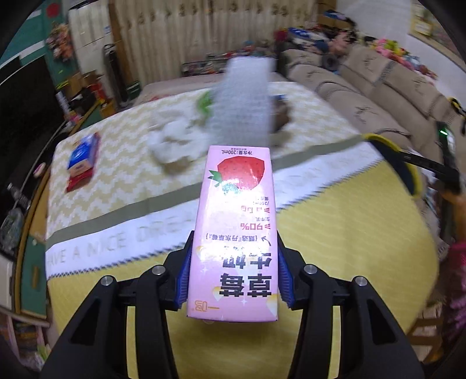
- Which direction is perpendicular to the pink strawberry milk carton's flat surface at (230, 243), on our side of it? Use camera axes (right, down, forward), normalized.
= (0.02, -0.54, -0.84)
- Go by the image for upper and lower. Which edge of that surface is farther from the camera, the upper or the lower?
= The upper edge.
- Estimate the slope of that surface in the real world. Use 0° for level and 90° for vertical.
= 3°.
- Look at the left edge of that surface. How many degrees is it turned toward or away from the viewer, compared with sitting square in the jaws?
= 0°.
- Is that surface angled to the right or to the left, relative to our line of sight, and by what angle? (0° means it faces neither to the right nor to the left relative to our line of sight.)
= 1° to the right.
